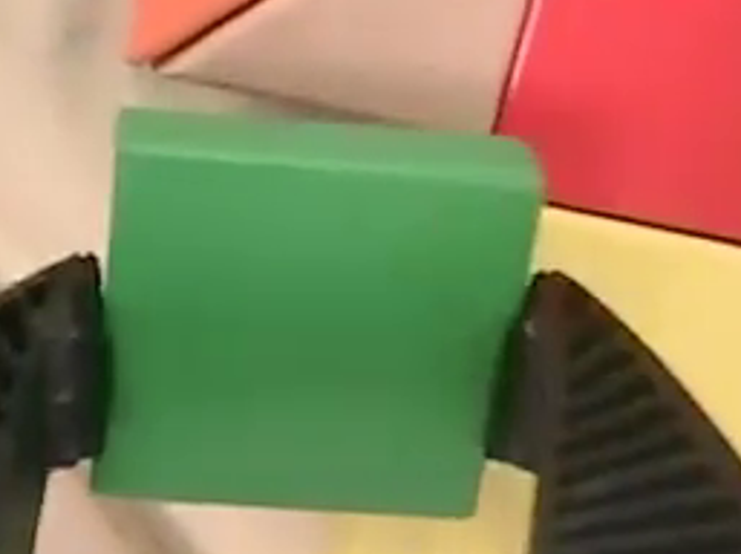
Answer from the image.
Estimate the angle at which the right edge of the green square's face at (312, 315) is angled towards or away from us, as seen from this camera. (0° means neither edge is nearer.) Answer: 4 degrees away
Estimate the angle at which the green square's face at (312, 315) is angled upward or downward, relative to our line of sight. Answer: 26 degrees down
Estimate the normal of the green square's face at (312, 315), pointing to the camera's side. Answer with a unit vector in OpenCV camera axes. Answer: (0.11, 0.41, -0.91)
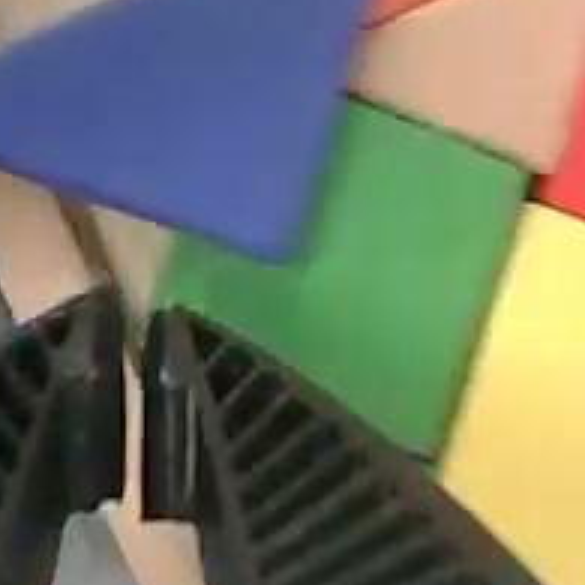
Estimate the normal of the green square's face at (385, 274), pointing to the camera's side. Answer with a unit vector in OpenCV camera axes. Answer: (0.13, 0.10, -0.99)
